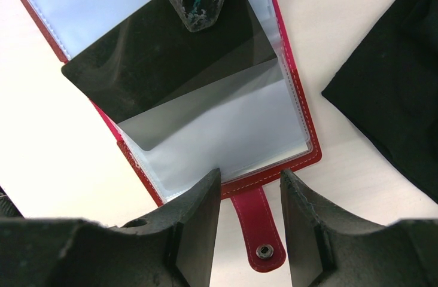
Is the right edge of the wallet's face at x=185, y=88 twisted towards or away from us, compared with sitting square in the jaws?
Away

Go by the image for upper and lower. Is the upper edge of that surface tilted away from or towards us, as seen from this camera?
Towards

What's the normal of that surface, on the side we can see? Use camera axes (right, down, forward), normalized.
x=0.07, y=0.45, z=-0.89

